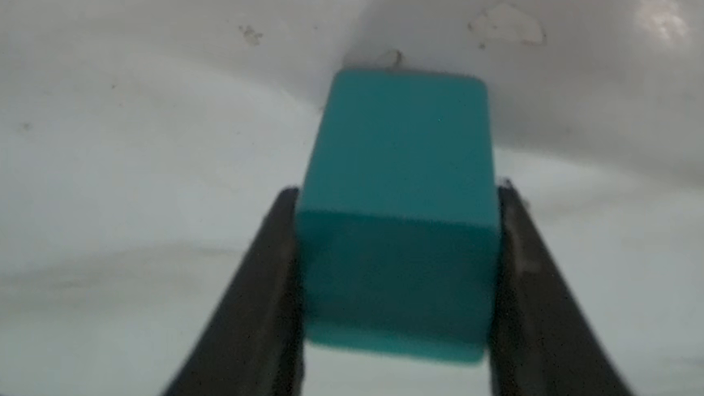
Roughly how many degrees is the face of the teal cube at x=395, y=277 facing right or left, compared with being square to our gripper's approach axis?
Left by 5°
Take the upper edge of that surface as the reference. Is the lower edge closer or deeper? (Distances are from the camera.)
Deeper
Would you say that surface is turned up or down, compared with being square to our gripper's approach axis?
Up
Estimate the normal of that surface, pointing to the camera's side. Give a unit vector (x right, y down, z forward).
[-0.14, 0.59, -0.79]
